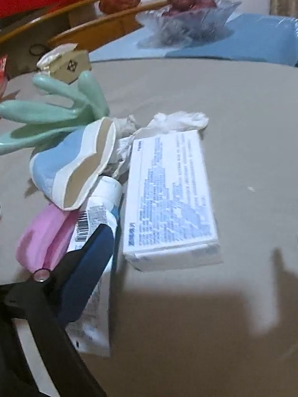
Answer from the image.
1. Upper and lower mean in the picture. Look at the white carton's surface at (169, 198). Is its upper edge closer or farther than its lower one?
farther
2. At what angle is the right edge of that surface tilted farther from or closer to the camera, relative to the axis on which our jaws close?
7° closer
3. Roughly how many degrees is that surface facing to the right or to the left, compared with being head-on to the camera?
16° left
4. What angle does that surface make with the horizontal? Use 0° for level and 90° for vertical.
2°
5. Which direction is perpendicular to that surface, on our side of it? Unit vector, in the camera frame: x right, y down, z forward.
[-0.29, -0.58, -0.76]
